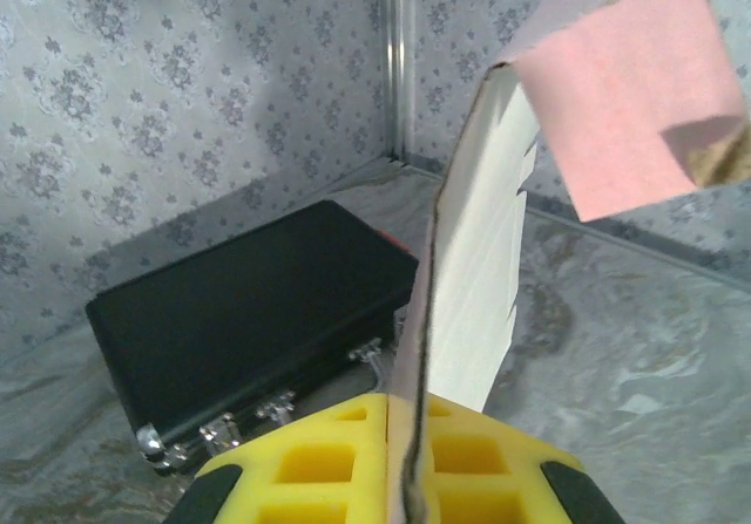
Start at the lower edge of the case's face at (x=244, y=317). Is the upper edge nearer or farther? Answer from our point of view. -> farther
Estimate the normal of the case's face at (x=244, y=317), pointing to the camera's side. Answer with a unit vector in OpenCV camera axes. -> [-0.03, -0.77, -0.63]
